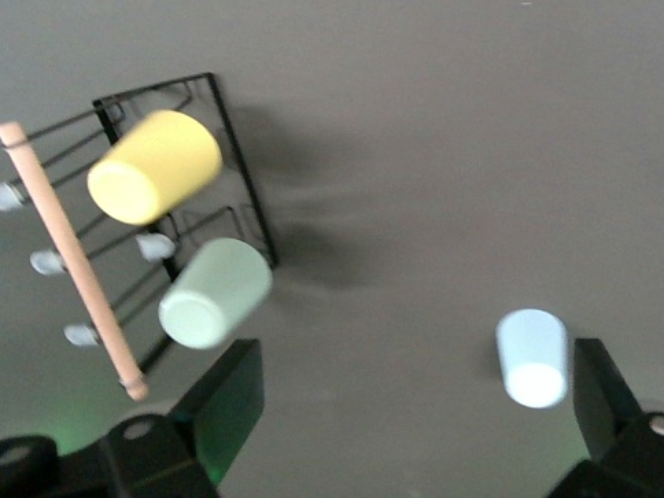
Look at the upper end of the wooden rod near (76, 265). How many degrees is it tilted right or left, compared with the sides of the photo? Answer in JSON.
{"direction": "left", "degrees": 26}
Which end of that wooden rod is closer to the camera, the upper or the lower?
Upper.
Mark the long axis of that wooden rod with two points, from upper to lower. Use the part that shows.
(6, 122) and (143, 399)
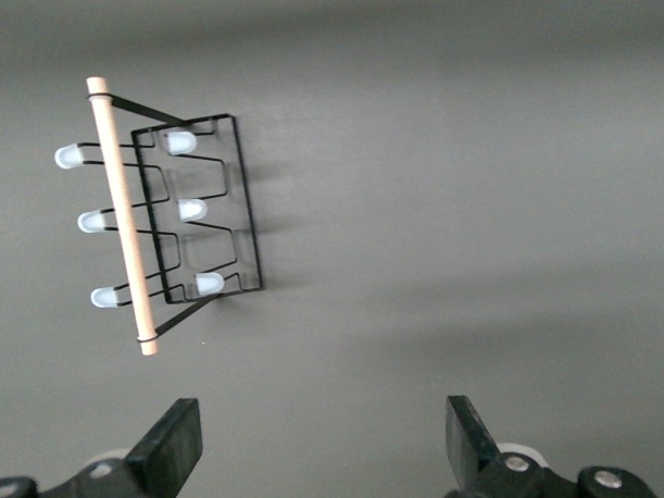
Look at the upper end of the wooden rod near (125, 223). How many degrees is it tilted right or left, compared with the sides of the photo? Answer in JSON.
{"direction": "left", "degrees": 11}
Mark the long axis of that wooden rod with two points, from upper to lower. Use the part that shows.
(96, 77) and (152, 354)
